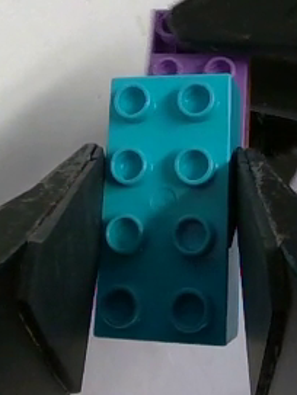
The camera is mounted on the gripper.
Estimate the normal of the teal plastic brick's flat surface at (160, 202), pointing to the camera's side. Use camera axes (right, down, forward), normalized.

(-0.22, -0.14, -0.97)

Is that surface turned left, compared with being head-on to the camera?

yes

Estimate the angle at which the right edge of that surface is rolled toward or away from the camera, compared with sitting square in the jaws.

toward by 8°

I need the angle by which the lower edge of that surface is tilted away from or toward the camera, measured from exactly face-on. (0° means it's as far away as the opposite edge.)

toward by 7°

